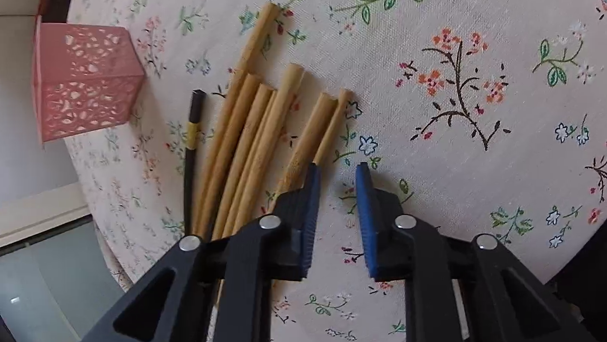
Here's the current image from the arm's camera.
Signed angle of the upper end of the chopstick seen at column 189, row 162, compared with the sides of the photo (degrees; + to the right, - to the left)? 4
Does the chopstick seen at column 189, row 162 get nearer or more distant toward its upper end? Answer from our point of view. nearer
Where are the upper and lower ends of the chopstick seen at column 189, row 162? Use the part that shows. column 199, row 89 and column 187, row 235
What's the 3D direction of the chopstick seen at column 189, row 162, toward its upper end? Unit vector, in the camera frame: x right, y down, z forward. x=0.27, y=-0.83, z=-0.49
